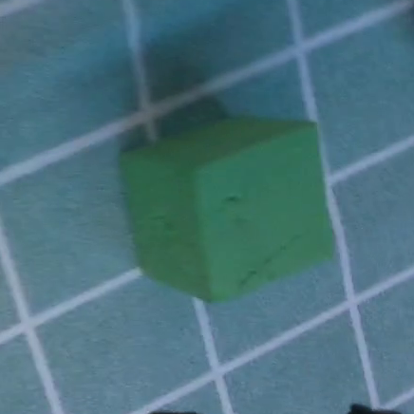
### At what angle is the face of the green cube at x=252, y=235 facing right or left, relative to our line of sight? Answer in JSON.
{"direction": "right", "degrees": 35}

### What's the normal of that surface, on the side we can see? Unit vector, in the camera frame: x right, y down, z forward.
[0.53, 0.03, -0.85]

